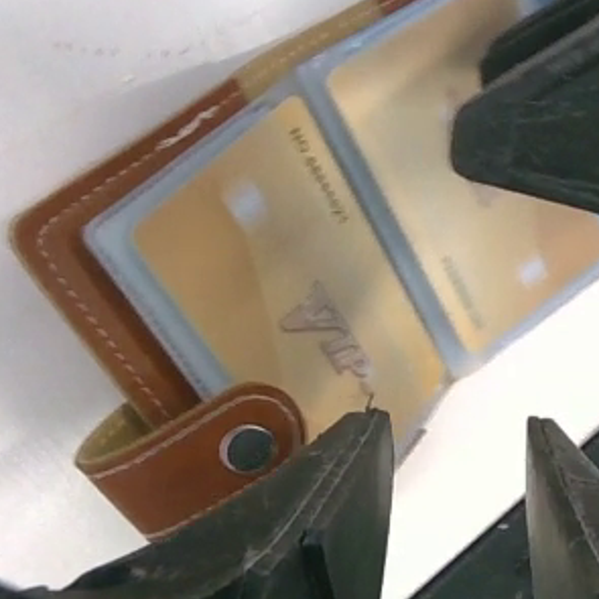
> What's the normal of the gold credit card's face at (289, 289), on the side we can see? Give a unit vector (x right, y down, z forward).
x=0.67, y=-0.02, z=-0.75
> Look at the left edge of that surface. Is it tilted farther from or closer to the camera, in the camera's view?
Closer.
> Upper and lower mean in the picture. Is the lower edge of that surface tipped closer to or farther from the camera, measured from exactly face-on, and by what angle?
Closer by 2 degrees.
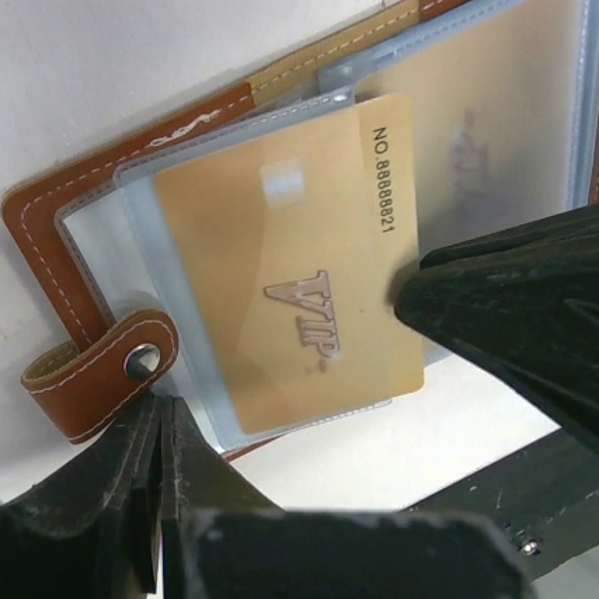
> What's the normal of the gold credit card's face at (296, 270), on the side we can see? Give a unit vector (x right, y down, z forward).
x=0.25, y=0.50, z=-0.83
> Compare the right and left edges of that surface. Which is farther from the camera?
Right.
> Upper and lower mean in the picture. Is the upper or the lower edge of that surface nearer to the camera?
Upper.
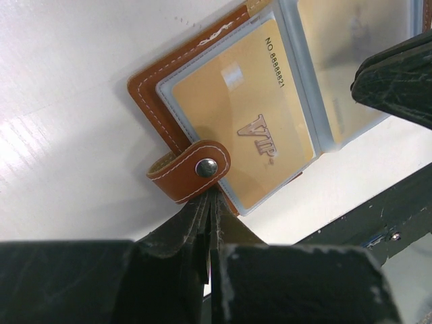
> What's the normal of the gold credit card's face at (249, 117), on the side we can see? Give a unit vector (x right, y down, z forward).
x=0.39, y=0.39, z=-0.83
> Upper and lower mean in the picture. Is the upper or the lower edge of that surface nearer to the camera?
Upper.
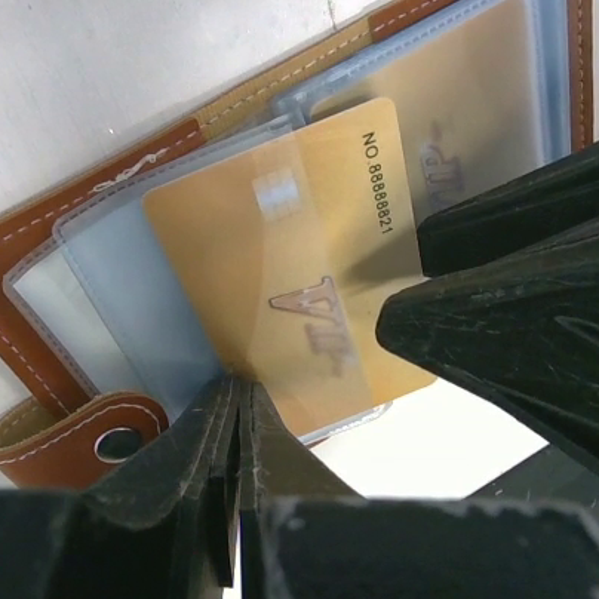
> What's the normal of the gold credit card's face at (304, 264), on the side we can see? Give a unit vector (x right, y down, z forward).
x=0.33, y=0.50, z=-0.80
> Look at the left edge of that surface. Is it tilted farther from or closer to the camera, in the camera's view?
Closer.
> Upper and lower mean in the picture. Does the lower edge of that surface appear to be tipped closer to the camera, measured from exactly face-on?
Nope.
